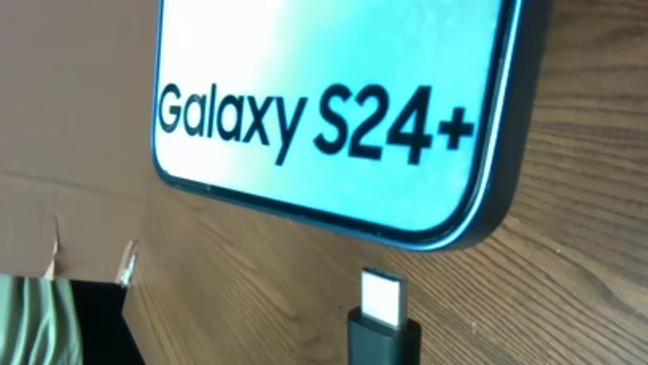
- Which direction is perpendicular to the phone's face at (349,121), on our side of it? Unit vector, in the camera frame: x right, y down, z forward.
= (-0.72, -0.09, -0.69)
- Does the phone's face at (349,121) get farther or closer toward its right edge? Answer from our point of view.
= closer
